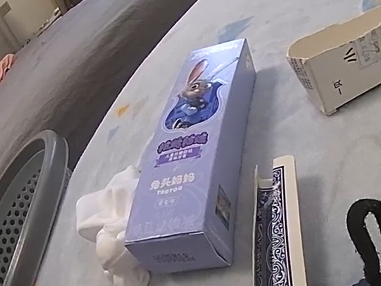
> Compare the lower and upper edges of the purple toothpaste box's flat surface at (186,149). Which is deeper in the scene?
upper
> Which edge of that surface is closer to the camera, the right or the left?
right
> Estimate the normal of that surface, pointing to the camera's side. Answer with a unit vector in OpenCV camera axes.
[-0.42, -0.68, -0.60]
